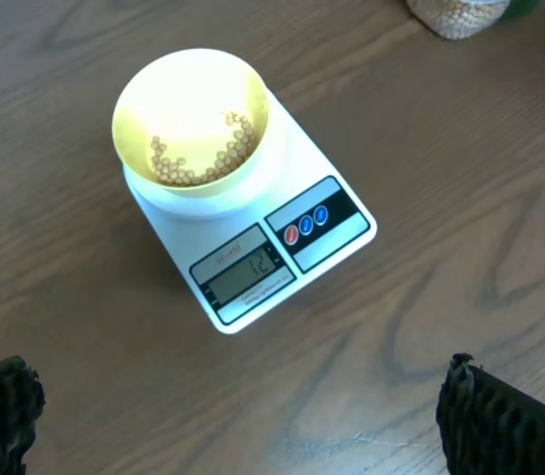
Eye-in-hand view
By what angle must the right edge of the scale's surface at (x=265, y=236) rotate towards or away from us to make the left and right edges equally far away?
0°.
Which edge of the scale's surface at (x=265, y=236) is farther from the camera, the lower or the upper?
Upper.
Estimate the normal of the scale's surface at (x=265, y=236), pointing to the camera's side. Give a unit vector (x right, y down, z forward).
x=0.01, y=-0.24, z=-0.97
